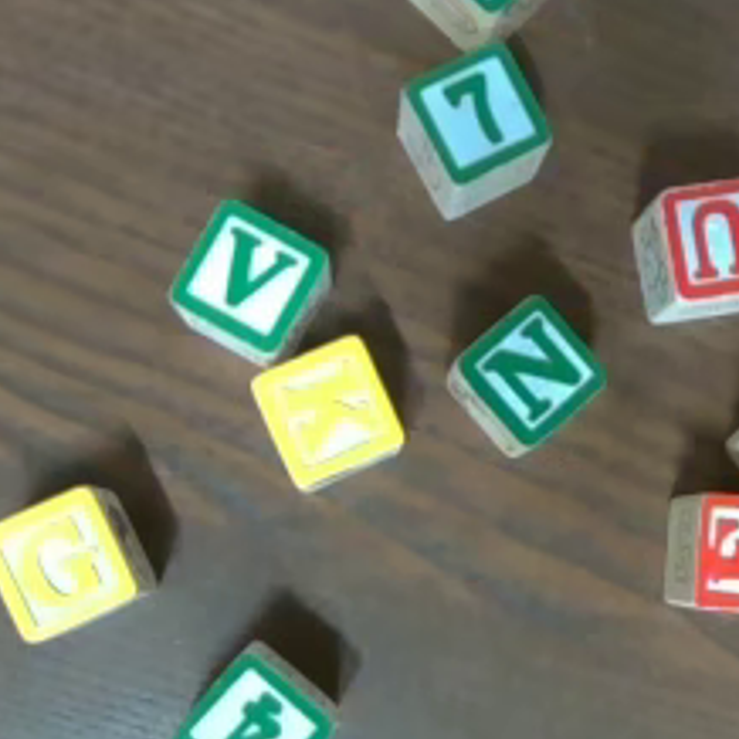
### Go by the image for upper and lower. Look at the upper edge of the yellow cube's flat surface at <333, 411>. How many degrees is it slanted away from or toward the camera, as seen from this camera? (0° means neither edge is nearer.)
6 degrees away.

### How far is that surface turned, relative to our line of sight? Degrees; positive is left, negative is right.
1

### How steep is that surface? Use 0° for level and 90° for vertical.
1 degree.

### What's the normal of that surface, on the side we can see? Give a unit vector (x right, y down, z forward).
(0.01, -0.14, -0.99)

